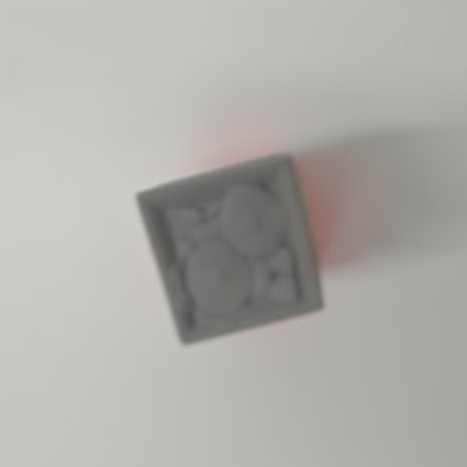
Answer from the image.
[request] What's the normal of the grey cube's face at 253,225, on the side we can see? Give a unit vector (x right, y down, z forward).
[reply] x=-0.10, y=0.11, z=-0.99
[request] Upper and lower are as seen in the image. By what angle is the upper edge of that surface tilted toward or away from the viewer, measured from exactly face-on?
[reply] toward by 6 degrees
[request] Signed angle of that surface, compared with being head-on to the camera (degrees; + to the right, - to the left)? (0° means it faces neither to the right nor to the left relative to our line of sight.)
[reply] -4
